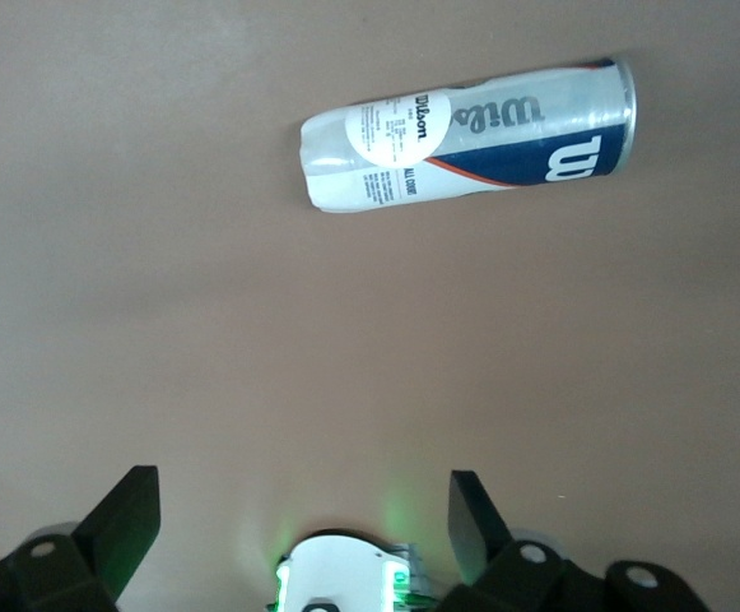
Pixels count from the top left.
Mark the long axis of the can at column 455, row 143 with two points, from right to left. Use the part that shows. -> column 636, row 109 and column 303, row 172
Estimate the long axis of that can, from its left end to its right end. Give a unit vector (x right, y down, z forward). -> (0.98, -0.13, -0.14)
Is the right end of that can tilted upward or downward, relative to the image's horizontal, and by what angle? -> up by 11°
